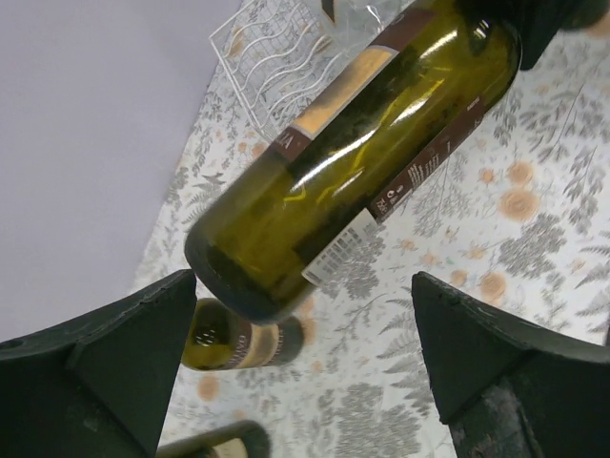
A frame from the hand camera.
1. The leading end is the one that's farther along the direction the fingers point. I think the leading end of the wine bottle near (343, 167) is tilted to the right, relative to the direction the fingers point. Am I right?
Yes
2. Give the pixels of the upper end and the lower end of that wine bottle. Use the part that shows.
(494, 8) and (218, 298)
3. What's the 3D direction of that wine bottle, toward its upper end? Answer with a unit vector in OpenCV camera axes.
(0.69, -0.72, -0.01)
